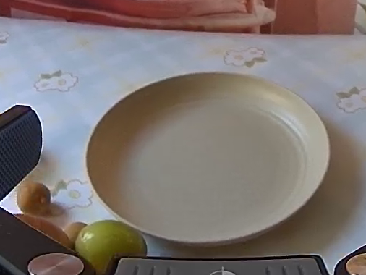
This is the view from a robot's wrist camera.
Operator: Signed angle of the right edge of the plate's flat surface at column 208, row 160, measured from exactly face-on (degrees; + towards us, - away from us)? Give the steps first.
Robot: Normal (right, down, forward): (-0.09, -0.71, -0.70)
Result: 5
